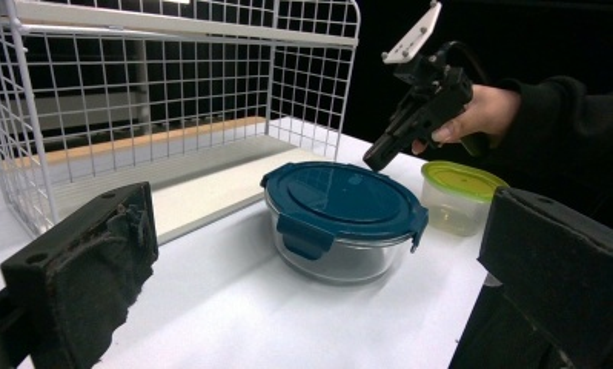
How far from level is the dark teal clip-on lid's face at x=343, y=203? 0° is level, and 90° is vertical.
0°

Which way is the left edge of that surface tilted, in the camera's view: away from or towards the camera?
towards

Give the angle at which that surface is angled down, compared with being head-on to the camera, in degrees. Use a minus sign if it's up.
-61

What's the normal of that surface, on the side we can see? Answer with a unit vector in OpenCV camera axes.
[0.14, -0.88, -0.45]

